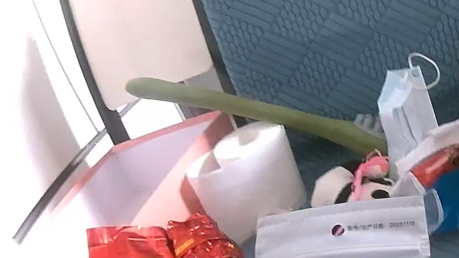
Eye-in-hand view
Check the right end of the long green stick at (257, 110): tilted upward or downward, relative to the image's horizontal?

Down

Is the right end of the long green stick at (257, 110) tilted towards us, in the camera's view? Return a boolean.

True

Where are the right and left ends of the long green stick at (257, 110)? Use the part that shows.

(388, 146) and (126, 83)

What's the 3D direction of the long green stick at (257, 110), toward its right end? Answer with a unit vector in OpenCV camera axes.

[0.91, 0.24, -0.34]

